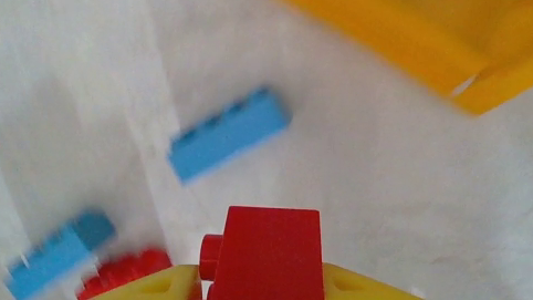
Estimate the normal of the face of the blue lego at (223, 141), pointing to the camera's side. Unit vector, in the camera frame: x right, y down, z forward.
[-0.15, 0.21, -0.97]
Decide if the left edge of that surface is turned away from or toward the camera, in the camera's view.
away
